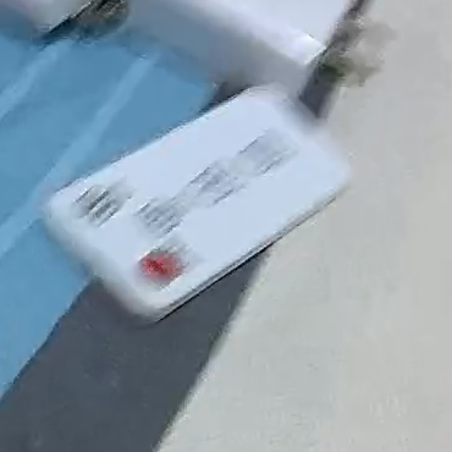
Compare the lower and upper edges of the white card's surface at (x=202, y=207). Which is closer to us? The lower edge.
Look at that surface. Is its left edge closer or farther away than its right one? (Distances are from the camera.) Closer.
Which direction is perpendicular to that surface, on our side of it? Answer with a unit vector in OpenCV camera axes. [0.34, -0.60, -0.73]
